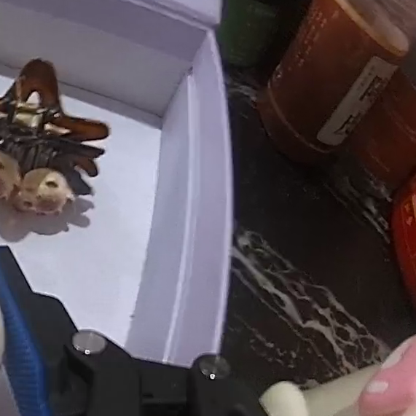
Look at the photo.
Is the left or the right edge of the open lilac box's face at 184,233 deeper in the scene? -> left
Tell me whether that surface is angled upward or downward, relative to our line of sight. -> up
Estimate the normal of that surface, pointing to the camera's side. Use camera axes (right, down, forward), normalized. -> (-0.83, -0.34, -0.44)
